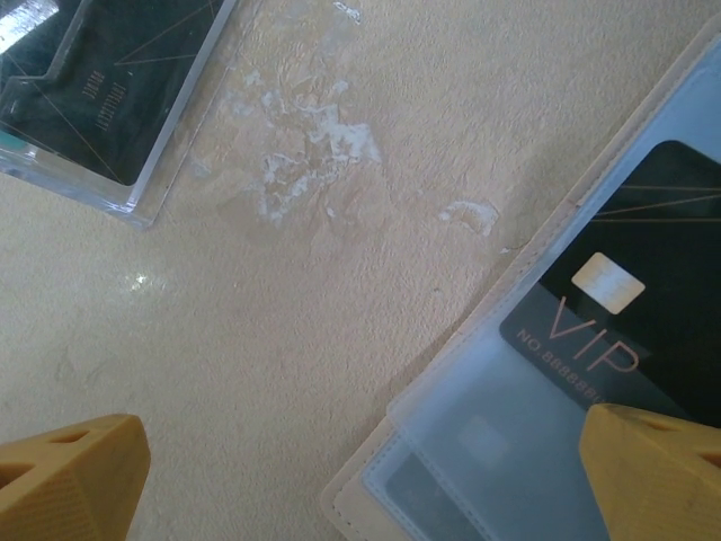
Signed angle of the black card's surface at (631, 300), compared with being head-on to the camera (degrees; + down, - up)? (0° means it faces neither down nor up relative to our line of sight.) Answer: -5
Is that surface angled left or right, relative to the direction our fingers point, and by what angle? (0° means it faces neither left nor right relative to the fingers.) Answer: 21 degrees left
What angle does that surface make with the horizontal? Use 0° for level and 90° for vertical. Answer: 2 degrees
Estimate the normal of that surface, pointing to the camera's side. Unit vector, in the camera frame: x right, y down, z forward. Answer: x=-0.29, y=-0.14, z=-0.94
